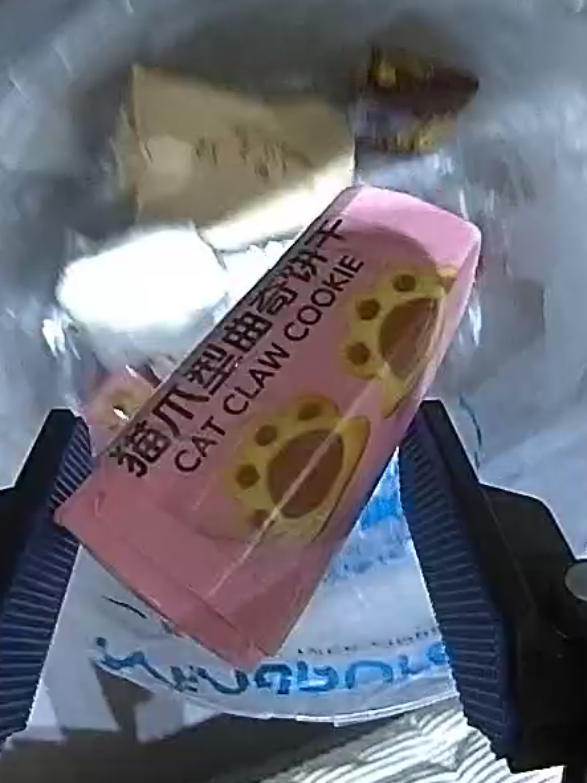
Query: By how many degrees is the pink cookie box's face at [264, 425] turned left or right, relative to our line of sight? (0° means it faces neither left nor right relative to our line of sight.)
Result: 2 degrees right
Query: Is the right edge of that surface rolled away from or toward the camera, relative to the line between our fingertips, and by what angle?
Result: 0 degrees
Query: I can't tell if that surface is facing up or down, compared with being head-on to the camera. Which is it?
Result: Up
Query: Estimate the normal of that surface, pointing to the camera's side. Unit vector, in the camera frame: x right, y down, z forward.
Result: (0.06, -0.47, -0.88)
